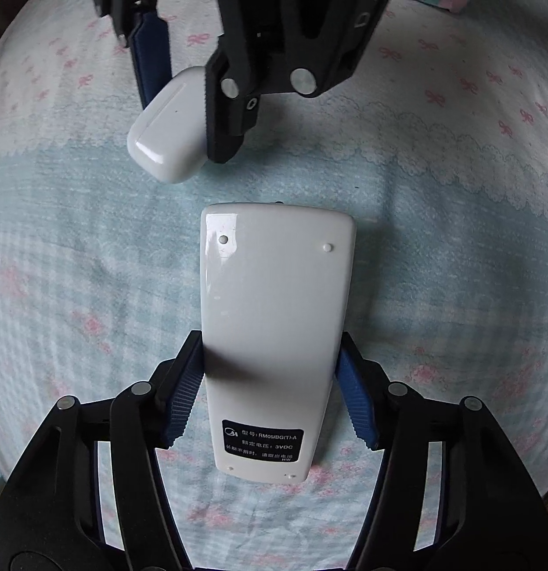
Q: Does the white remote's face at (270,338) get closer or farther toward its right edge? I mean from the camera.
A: Closer
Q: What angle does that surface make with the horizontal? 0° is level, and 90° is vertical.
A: 6 degrees
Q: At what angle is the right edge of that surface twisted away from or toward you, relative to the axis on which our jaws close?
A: 9 degrees toward
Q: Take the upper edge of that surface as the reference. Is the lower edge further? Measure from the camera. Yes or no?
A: Yes
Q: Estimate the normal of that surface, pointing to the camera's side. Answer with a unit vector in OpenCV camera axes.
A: (-0.13, 0.22, -0.97)
